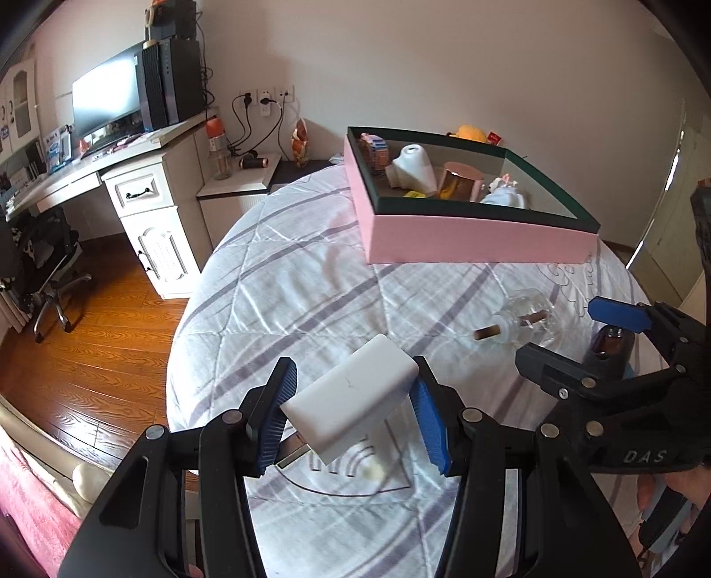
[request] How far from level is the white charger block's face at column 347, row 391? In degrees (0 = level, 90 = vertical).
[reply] 1°
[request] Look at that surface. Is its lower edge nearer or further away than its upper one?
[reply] nearer
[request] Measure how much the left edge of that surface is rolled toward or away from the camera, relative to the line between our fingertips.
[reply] toward by 1°
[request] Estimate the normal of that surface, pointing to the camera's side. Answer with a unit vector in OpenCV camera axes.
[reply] x=0.04, y=-0.71, z=-0.70
